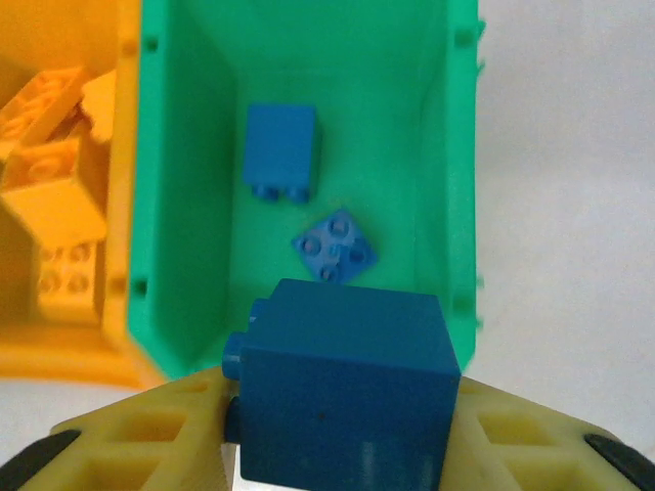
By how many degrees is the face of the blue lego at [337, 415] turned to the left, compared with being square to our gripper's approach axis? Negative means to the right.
6
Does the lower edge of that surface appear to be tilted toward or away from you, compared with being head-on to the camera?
away from me
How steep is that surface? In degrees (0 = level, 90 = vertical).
18 deg
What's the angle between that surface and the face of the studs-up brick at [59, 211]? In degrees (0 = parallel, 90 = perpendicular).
39 deg
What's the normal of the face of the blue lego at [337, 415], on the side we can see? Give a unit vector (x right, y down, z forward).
[-0.10, 0.30, -0.95]
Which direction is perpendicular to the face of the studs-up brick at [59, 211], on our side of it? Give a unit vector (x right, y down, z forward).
[0.28, 0.74, -0.61]
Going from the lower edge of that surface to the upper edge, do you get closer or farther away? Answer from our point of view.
closer
